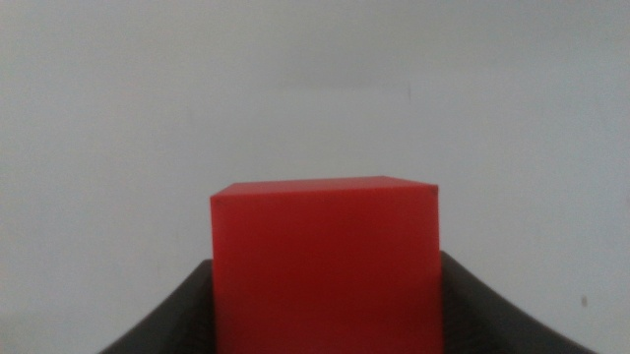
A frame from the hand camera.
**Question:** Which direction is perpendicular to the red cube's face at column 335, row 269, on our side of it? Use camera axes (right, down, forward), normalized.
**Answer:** x=0.06, y=-0.03, z=-1.00

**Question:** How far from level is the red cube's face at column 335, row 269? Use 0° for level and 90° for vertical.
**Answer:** 3 degrees

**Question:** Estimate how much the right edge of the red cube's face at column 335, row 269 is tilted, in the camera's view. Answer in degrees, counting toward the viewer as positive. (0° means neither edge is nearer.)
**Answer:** -6

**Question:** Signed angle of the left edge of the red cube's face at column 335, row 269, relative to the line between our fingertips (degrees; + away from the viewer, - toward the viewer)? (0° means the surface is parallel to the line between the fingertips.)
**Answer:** -4

